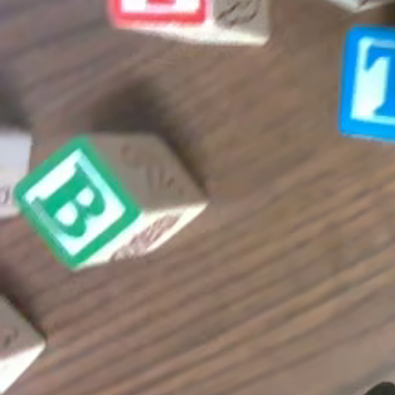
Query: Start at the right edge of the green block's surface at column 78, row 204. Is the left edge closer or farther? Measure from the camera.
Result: Farther
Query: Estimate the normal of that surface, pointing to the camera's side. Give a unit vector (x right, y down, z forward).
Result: (-0.58, 0.07, -0.81)
